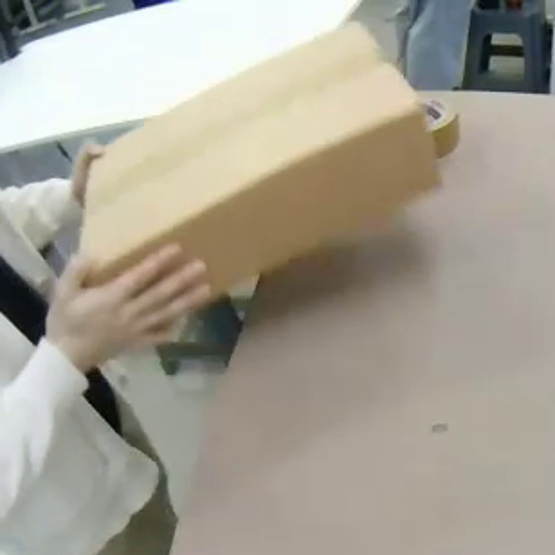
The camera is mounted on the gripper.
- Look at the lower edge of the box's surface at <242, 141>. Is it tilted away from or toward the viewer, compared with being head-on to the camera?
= Toward the viewer
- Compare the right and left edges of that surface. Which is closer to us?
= The right edge
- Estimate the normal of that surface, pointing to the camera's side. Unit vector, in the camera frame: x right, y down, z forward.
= [-0.42, -0.63, -0.65]
